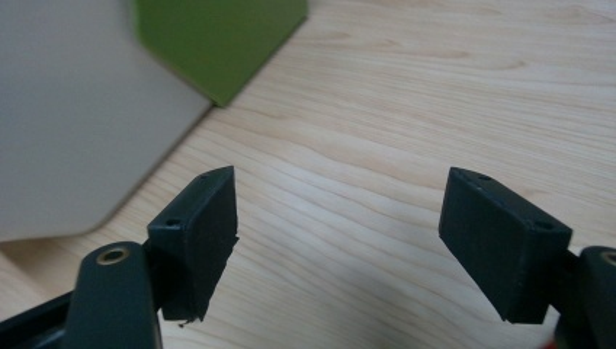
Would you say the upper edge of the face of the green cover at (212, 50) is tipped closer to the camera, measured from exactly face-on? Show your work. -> Normal (right, down, forward): (0.88, 0.30, -0.36)
Result: yes
